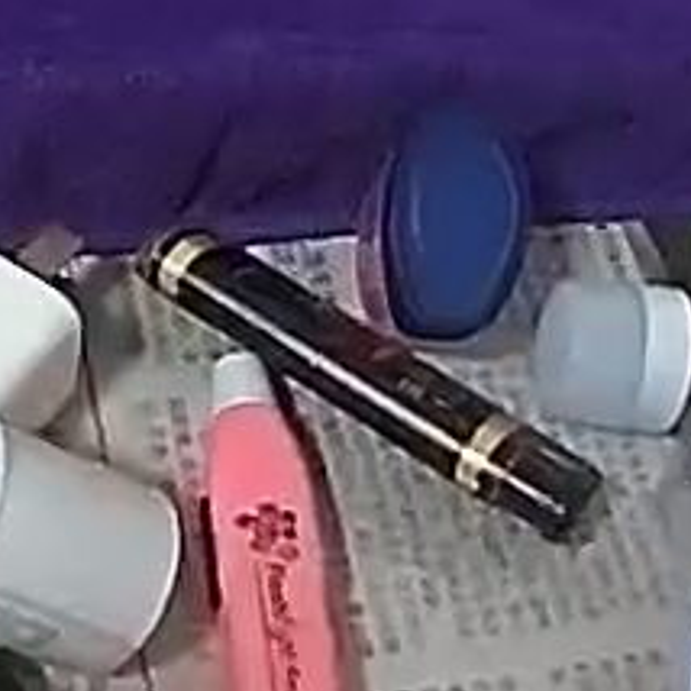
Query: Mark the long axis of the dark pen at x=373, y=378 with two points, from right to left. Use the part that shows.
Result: x=595, y=516 and x=151, y=240
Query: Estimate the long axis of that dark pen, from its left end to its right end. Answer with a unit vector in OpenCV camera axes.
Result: [0.83, 0.52, -0.21]
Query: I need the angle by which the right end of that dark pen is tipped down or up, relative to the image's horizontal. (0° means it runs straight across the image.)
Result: down by 32°
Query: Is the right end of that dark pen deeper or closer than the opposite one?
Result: closer
